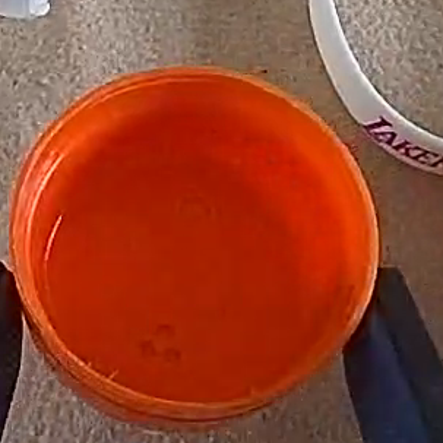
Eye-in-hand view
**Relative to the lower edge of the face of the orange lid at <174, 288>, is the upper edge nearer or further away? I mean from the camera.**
Further away

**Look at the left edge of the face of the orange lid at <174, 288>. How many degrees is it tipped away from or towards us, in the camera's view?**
2 deg away from us

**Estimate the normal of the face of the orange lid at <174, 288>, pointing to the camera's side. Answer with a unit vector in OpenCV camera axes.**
(0.01, -0.35, -0.94)

